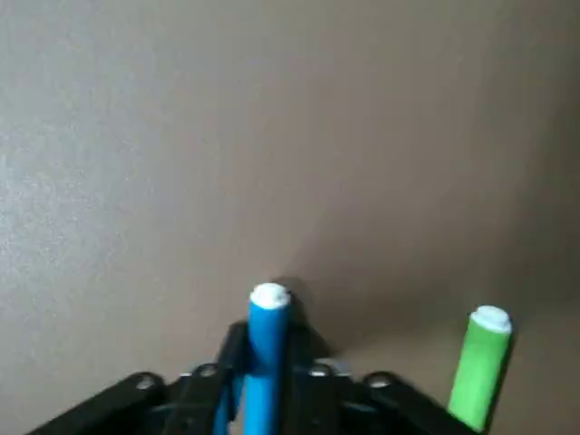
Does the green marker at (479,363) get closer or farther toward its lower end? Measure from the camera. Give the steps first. Ends: lower (464,424); upper (494,306)
Axis, upper to lower (right, down, forward): x=-0.08, y=0.97, z=0.24
Result: Farther.
